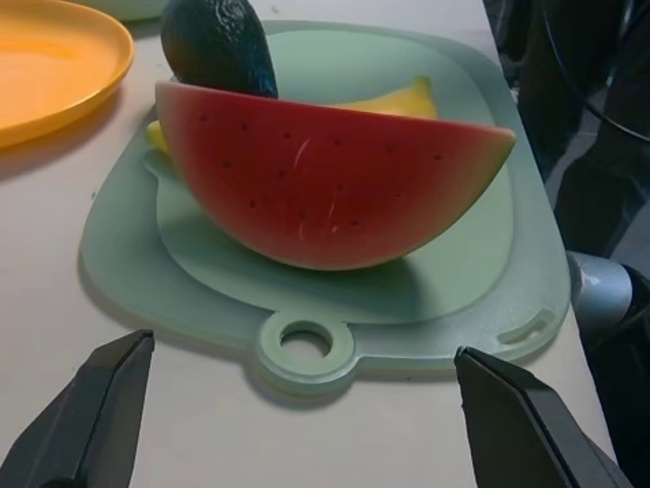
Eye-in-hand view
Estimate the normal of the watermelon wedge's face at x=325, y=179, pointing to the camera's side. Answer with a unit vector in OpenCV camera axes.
[-0.23, 0.27, -0.94]
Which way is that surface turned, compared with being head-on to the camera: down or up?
Down
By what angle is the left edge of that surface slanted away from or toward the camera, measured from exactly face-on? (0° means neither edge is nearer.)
13° away from the camera
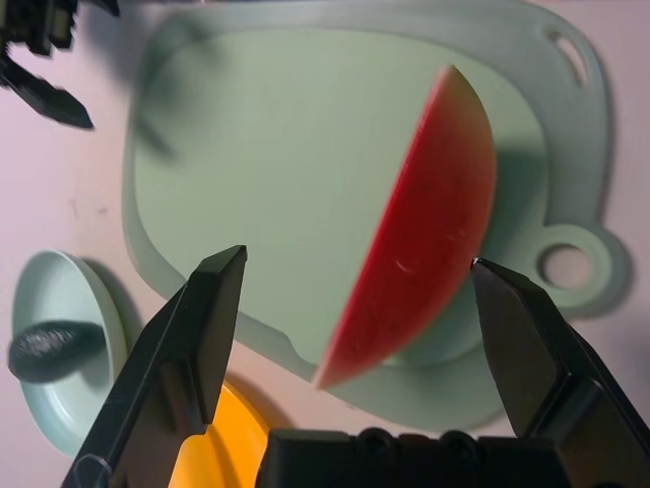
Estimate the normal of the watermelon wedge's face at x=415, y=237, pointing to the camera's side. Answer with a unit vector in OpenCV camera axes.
[0.46, 0.41, -0.79]
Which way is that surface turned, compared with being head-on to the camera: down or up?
Down
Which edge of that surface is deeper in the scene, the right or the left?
The right edge
